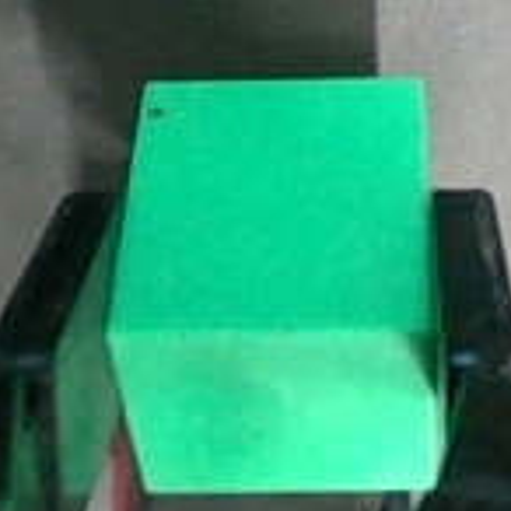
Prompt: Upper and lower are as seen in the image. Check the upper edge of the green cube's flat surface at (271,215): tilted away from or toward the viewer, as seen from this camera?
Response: away

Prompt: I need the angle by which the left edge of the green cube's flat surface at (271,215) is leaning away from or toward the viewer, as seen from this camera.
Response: 2° away

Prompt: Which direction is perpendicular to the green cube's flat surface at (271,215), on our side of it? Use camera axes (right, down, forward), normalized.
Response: [-0.03, -0.60, -0.80]

